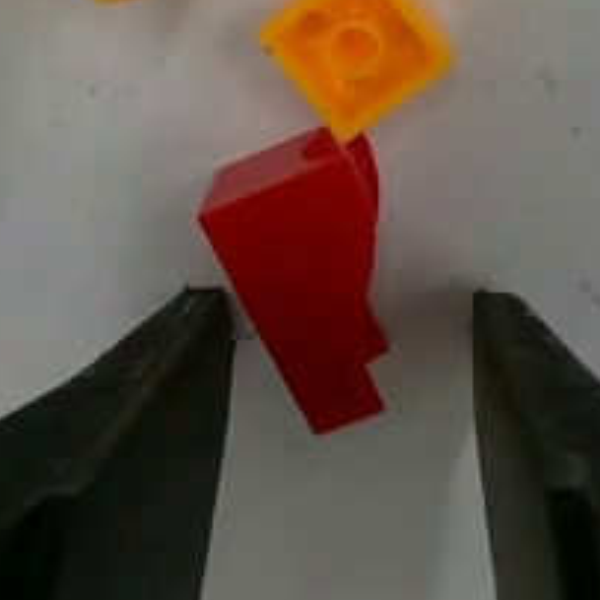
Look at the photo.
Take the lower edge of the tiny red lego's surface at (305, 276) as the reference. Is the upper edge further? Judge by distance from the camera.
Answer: Nope.
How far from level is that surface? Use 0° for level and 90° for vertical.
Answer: 5°.
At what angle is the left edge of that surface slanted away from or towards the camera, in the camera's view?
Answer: 1° away from the camera.
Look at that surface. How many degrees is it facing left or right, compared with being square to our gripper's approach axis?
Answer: 3° right.
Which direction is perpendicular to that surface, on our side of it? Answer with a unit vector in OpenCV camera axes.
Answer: x=-0.01, y=0.49, z=-0.87
